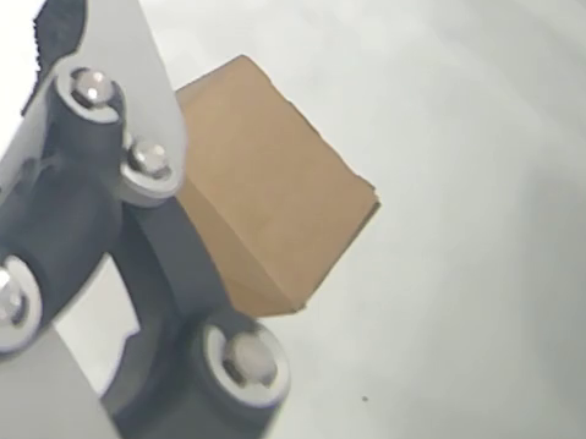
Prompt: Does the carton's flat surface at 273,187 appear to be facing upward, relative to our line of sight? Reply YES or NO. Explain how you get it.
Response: Normal (right, down, forward): [0.67, -0.28, -0.69]
Result: YES

